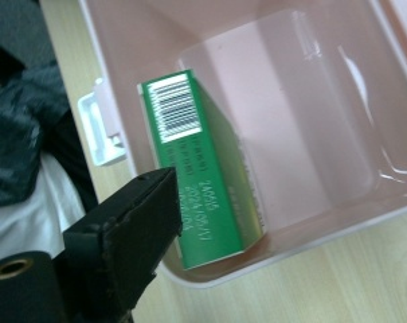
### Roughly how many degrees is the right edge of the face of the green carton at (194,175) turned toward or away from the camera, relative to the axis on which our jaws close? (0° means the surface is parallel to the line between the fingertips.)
2 deg toward the camera

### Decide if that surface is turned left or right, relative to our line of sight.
left

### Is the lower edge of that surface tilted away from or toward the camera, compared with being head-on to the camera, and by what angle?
5 deg toward the camera

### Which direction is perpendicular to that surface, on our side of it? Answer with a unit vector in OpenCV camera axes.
(-0.30, -0.12, -0.95)

